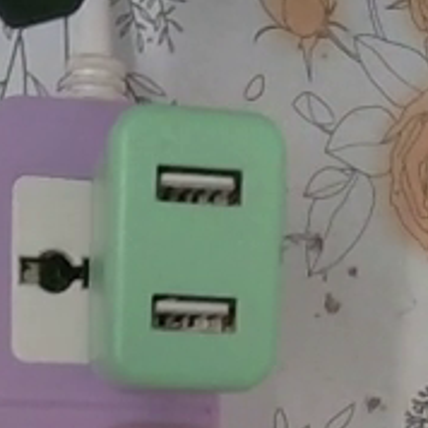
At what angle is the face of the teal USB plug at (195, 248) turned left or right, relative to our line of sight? right by 13°
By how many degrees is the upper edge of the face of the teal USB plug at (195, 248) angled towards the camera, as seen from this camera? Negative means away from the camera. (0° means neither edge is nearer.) -6
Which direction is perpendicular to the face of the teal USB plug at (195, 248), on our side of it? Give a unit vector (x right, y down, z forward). x=0.24, y=-0.13, z=-0.96
